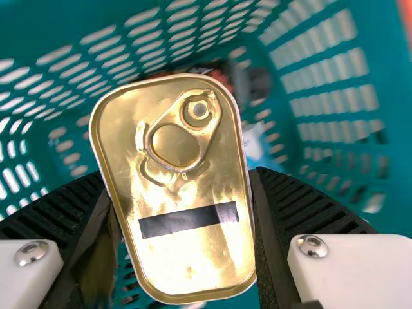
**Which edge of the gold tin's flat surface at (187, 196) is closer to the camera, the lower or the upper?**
upper

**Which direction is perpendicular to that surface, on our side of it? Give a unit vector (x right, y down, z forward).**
(0.06, 0.15, -0.99)

